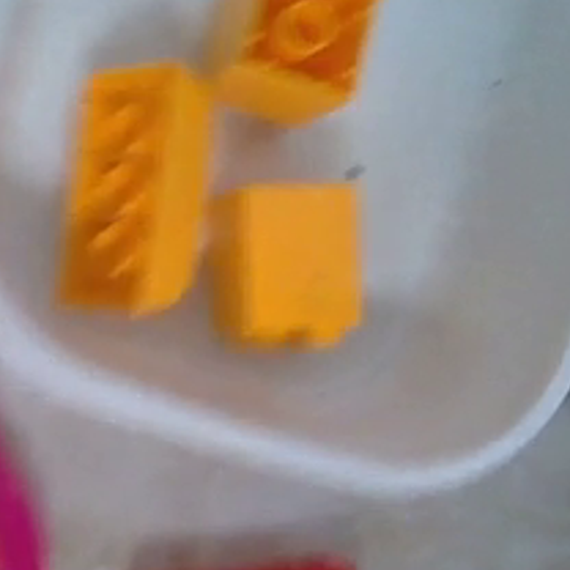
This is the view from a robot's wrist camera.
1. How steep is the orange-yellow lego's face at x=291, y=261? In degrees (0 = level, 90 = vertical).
2°
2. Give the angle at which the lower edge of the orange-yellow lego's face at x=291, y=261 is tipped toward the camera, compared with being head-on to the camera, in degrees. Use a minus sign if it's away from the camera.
5
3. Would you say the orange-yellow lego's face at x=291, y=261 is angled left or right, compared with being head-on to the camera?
right
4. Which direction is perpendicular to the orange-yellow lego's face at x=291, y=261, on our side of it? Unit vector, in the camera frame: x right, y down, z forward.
[0.41, -0.06, -0.91]
